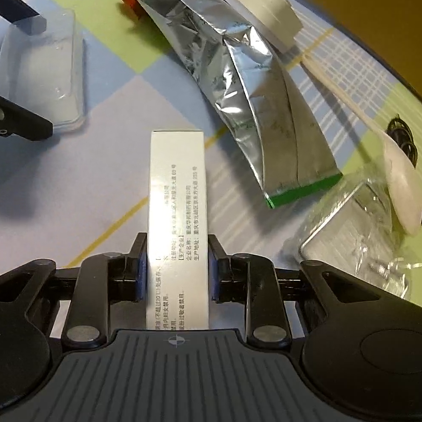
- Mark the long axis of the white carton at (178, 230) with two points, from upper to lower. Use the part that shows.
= (178, 130) and (178, 330)
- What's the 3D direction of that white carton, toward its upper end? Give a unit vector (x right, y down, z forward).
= (-0.03, -0.97, 0.22)
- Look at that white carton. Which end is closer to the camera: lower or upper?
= Lower
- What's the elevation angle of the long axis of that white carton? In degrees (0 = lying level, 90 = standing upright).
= 0°
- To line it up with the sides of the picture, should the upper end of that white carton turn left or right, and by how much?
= 0°
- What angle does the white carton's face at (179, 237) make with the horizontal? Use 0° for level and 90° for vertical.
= 3°
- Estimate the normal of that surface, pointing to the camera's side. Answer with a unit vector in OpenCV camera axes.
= (0.09, -0.22, -0.97)
